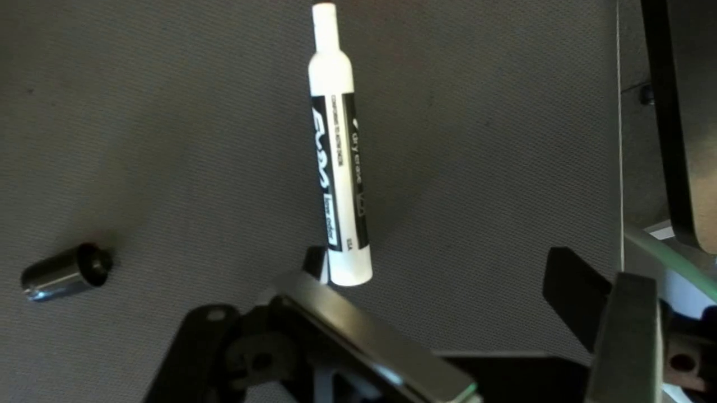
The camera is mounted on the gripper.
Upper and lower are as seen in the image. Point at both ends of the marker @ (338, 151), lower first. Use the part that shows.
(350, 286) and (325, 2)
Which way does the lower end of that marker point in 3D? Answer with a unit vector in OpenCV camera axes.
x=0.08, y=0.98, z=0.20
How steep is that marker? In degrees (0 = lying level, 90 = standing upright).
3°
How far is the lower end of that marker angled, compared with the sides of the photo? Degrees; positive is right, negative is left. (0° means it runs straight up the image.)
5
